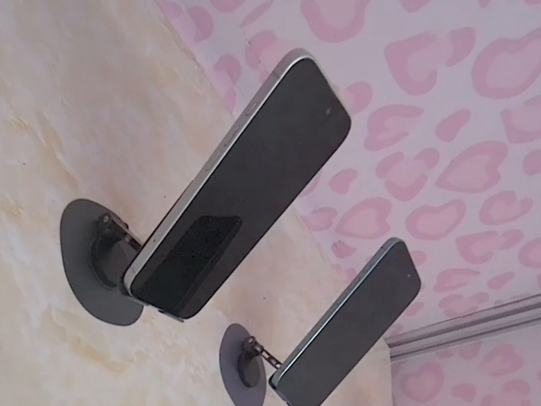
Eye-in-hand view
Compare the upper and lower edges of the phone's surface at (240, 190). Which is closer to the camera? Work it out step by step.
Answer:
Normal (right, down, forward): (0.53, 0.54, -0.65)
Result: the upper edge
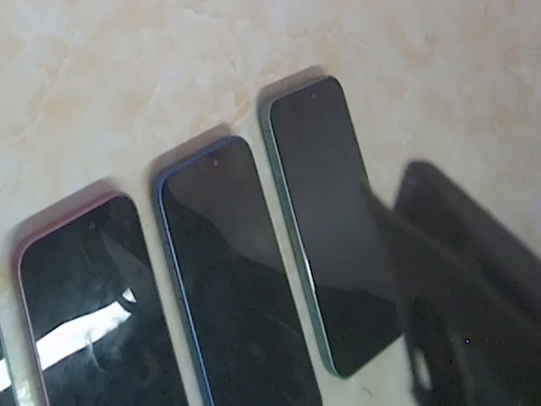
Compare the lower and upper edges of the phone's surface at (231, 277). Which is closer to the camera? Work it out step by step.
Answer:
Normal (right, down, forward): (0.67, 0.07, -0.74)
Result: the upper edge
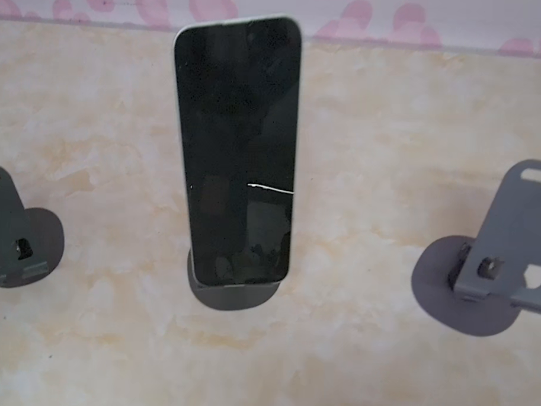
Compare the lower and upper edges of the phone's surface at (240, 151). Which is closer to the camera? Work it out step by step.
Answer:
Normal (right, down, forward): (0.10, 0.33, -0.94)
Result: the upper edge
